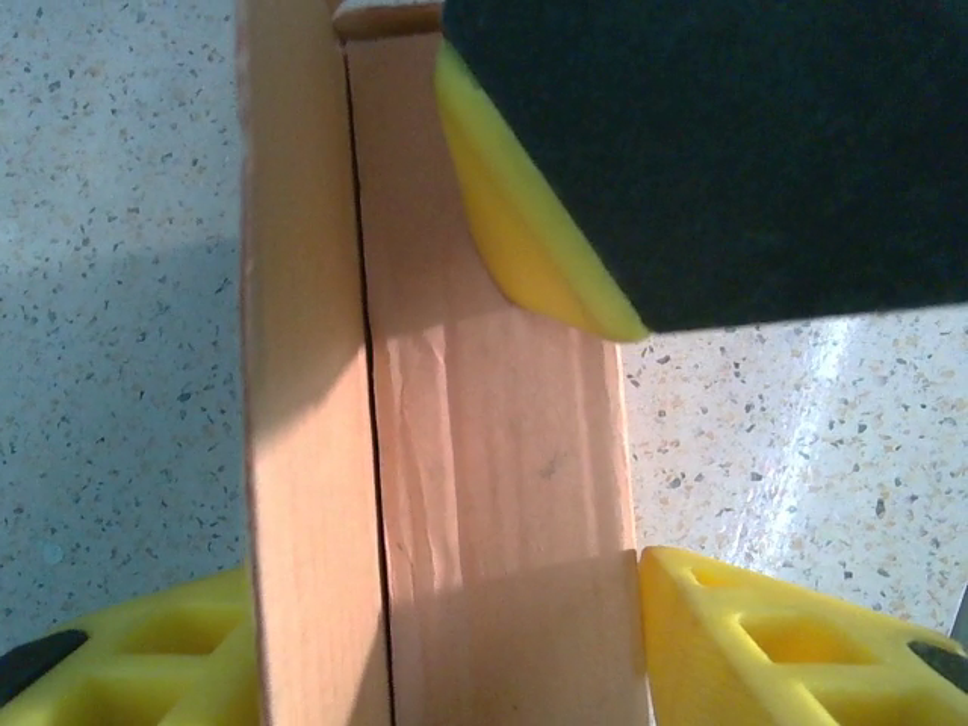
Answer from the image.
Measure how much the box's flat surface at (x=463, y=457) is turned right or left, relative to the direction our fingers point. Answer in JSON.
{"direction": "right", "degrees": 6}
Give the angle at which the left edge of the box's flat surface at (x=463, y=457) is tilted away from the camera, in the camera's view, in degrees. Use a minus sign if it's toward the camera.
-2
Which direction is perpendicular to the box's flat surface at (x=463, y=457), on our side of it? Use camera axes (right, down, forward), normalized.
[0.06, -0.08, -0.99]
